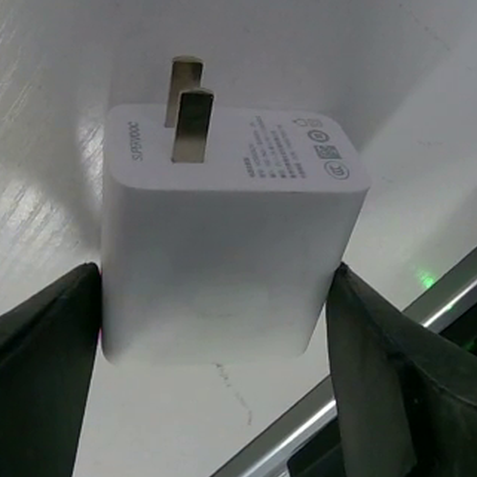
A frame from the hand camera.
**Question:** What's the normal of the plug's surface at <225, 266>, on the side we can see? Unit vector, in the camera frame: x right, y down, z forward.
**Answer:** (0.16, 0.65, -0.74)

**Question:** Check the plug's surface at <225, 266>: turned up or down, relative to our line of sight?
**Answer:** Down.

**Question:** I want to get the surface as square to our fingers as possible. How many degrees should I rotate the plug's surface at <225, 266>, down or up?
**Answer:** Turn it down by 12°.

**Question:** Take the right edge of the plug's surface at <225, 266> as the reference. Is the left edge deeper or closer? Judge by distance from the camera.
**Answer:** Closer.

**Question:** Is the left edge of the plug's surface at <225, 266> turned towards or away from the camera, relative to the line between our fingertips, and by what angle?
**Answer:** Towards by 10°.

